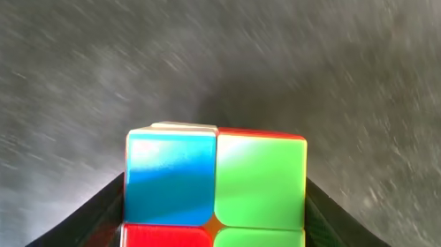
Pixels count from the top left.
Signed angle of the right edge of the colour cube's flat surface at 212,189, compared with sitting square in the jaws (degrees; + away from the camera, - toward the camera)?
1
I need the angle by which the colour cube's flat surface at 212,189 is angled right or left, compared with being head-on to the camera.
0 degrees
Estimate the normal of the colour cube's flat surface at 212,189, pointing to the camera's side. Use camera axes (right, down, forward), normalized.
x=0.03, y=0.00, z=-1.00
